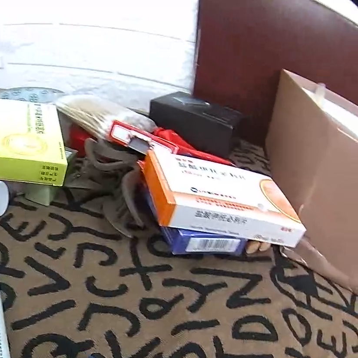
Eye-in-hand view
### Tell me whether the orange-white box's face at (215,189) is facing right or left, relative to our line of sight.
right

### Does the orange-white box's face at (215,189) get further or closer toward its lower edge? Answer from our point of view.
closer

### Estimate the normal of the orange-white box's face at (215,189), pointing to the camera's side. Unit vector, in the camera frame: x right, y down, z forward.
x=0.30, y=-0.83, z=-0.47

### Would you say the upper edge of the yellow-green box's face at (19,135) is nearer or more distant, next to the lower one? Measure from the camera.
more distant

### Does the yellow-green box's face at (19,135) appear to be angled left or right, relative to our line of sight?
right

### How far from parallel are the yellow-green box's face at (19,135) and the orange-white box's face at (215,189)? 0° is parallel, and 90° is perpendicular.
6°

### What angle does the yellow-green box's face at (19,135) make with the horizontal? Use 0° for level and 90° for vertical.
10°

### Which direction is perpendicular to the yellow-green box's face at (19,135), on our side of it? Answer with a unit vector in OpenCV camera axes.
x=0.39, y=-0.81, z=-0.44

